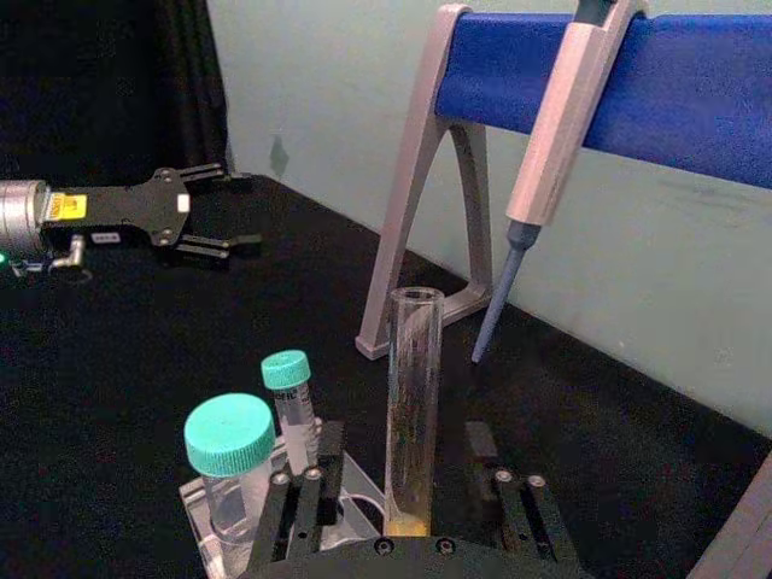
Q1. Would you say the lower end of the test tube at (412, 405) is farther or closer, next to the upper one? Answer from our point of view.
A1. Farther

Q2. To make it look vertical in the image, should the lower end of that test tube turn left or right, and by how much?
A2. Turn it 4 deg right

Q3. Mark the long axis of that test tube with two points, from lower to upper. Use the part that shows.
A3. (404, 536) and (419, 288)

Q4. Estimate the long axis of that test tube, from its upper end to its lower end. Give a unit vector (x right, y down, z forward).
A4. (-0.04, 0.96, 0.26)

